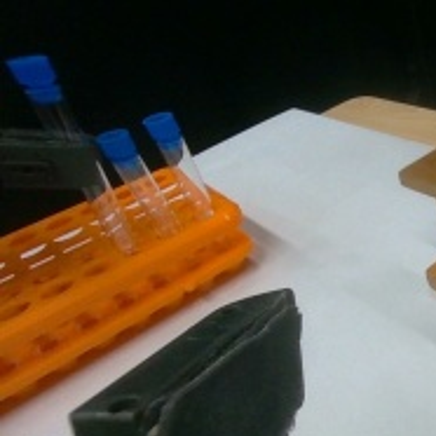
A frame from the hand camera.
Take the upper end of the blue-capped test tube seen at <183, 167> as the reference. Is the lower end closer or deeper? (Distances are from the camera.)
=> deeper
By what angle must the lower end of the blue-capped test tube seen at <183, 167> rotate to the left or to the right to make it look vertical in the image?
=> turn it 27 degrees to the left
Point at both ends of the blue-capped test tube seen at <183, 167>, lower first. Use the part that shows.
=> <208, 217> and <156, 113>
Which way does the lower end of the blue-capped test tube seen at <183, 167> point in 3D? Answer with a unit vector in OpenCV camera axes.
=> [0.32, 0.78, 0.54]
